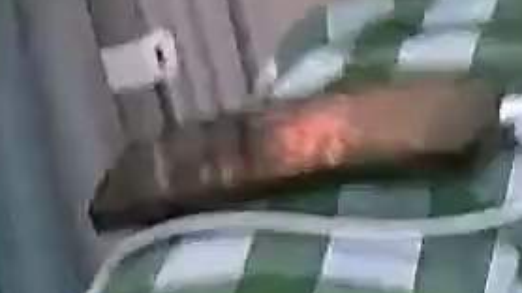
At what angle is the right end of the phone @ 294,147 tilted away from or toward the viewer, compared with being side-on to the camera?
12° toward
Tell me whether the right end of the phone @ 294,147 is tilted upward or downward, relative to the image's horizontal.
up
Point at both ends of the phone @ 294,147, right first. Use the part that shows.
505,108 and 87,197
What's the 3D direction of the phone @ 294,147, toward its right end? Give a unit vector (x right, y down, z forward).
x=0.96, y=-0.16, z=-0.22
